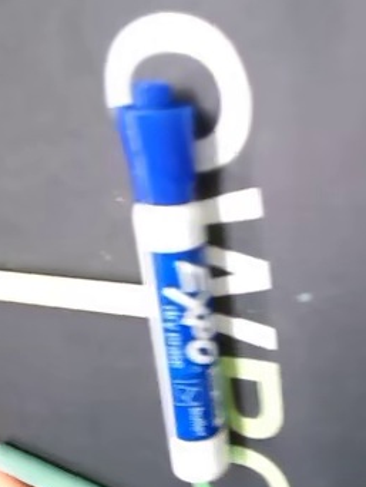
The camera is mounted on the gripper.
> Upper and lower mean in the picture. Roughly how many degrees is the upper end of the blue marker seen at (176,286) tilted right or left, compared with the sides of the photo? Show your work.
Ends: upper (150,81); lower (200,482)
Result: Left by 7°
